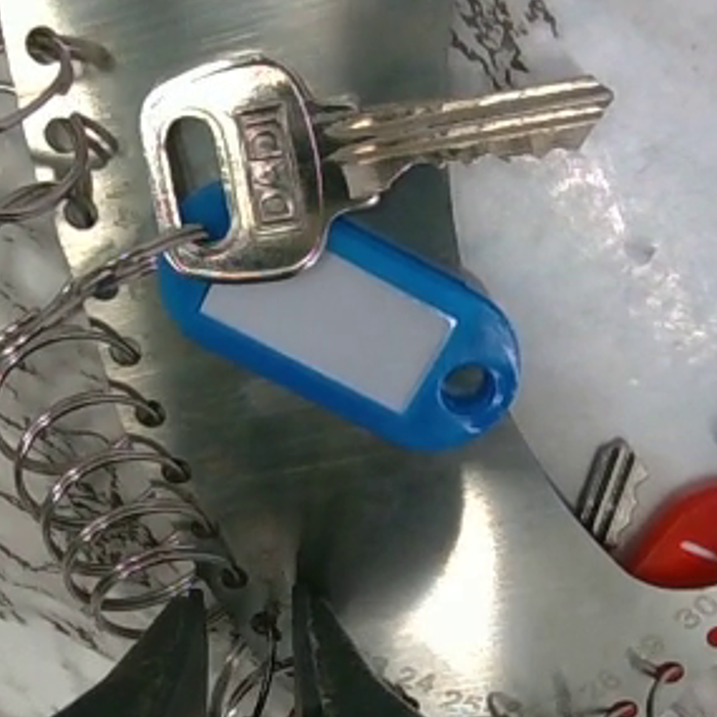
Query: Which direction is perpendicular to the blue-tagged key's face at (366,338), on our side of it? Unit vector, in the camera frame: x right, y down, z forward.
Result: x=0.03, y=0.31, z=-0.95
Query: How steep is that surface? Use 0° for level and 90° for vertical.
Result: 4°.
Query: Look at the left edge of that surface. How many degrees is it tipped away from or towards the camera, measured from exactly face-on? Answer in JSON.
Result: {"direction": "towards", "degrees": 2}
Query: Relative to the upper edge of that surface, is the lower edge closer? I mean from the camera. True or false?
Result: False.
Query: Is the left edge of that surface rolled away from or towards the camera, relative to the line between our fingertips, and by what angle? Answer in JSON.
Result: {"direction": "away", "degrees": 2}
